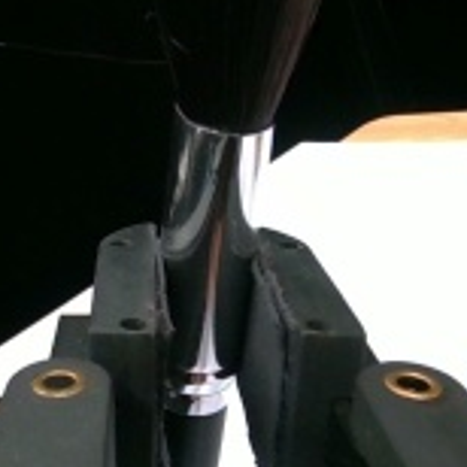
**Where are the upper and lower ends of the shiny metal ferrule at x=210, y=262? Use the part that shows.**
x=221, y=112 and x=198, y=413

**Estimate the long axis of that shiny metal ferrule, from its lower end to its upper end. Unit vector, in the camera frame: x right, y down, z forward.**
(0.08, -0.94, -0.33)

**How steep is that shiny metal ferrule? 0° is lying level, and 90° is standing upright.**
64°

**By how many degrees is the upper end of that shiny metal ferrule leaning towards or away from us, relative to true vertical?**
1° towards us

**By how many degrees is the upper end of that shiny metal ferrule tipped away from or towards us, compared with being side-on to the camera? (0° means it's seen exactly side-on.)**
23° towards us

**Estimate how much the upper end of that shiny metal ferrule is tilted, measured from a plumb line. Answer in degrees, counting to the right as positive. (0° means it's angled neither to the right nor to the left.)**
26

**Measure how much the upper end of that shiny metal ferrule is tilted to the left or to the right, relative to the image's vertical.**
4° to the right

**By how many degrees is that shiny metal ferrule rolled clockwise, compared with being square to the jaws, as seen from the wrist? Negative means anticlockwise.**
1

